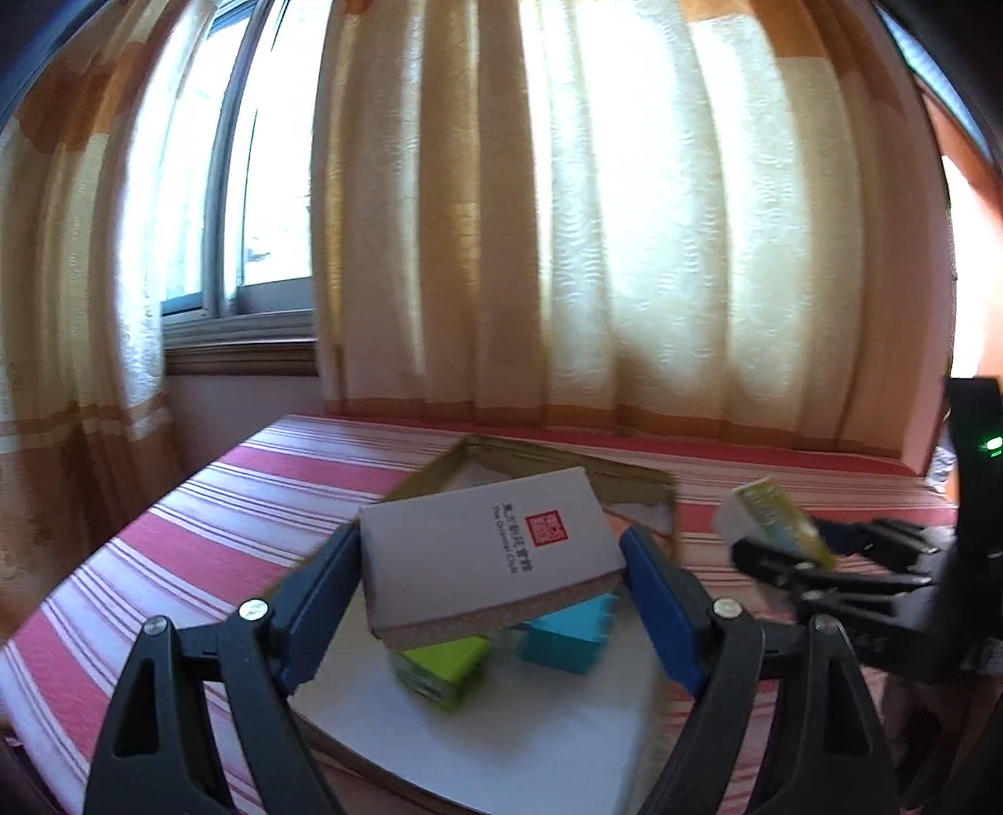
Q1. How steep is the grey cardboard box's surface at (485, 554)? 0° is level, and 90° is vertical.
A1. 27 deg

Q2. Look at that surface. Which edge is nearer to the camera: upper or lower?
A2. the lower edge

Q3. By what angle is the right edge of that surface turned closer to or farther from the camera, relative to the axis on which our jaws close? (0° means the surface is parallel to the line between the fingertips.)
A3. 0 deg

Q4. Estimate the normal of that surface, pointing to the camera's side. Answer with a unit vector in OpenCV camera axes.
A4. x=0.04, y=-0.72, z=-0.70

